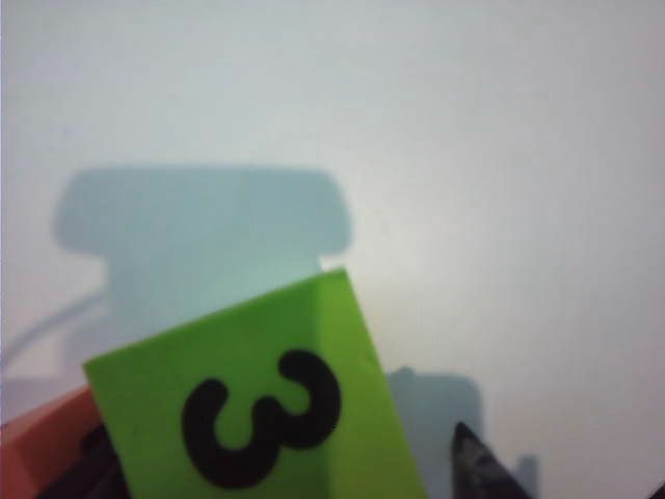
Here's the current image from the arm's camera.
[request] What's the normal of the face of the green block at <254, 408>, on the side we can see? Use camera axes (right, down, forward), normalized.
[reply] [0.00, -0.05, -1.00]
